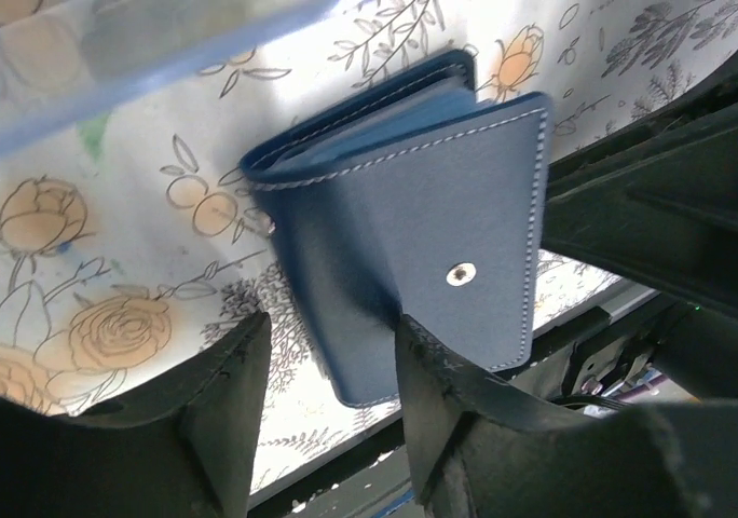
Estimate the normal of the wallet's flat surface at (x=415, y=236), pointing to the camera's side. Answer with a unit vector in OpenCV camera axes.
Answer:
(0.27, 0.59, -0.76)
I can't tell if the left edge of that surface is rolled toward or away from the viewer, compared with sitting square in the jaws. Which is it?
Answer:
Toward the viewer
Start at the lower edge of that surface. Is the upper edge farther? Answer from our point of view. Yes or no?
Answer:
No
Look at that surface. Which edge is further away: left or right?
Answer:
The right edge
